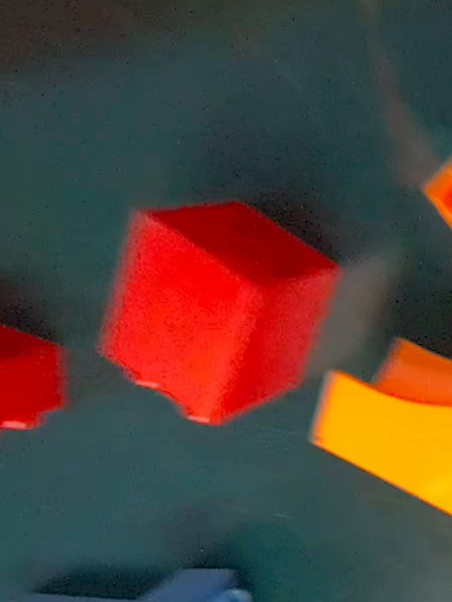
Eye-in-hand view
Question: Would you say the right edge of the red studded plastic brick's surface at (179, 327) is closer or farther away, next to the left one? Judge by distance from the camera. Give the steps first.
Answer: Normal (right, down, forward): [-0.61, 0.22, -0.76]
Result: closer

